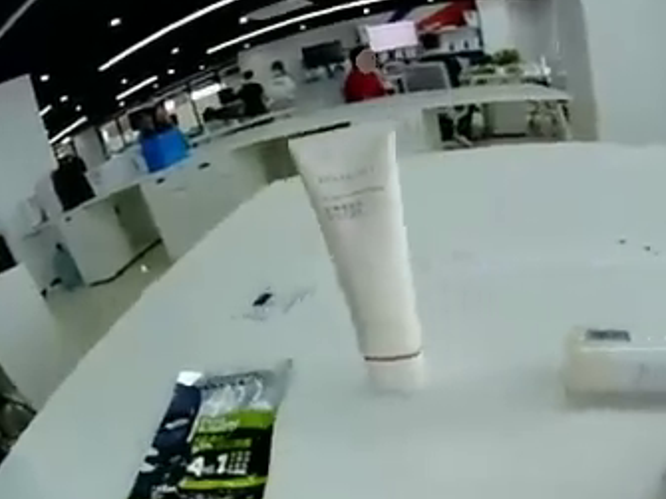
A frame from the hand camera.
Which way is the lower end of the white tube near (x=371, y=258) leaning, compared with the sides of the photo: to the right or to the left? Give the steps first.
Ends: lower (x=401, y=391); upper (x=339, y=127)
Result: right
